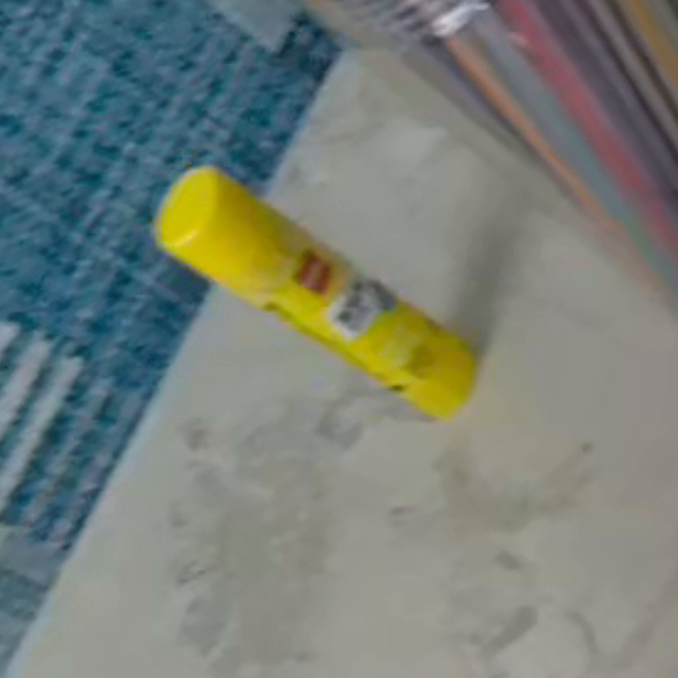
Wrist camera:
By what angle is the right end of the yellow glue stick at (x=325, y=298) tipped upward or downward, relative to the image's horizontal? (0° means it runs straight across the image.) Down by 33 degrees.
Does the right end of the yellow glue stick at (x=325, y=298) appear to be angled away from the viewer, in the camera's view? Yes.
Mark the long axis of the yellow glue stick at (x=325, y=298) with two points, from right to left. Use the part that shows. (x=470, y=392) and (x=167, y=194)
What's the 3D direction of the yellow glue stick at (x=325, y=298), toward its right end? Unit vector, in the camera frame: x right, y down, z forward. x=0.74, y=0.45, z=0.50
